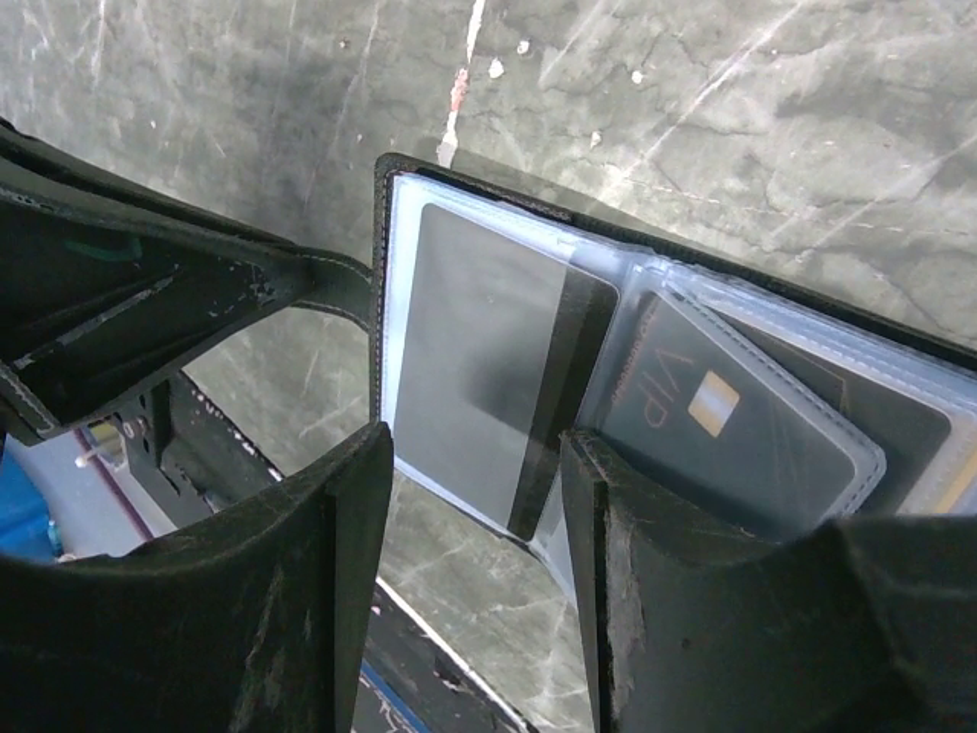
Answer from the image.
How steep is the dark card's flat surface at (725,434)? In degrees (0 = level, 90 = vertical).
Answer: 5°
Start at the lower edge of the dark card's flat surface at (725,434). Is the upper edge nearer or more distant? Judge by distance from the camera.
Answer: nearer
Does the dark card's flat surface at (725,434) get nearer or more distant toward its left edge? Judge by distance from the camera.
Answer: more distant
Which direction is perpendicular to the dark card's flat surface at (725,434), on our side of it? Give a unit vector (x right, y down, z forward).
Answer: x=-0.68, y=0.29, z=-0.68
